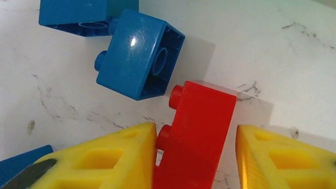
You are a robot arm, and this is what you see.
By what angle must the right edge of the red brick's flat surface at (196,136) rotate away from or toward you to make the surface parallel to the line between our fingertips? Turn it 7° away from me.
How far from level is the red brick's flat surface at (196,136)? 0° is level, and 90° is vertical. 4°.
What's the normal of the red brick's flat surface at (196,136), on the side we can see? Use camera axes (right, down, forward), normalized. [-0.24, 0.05, -0.97]
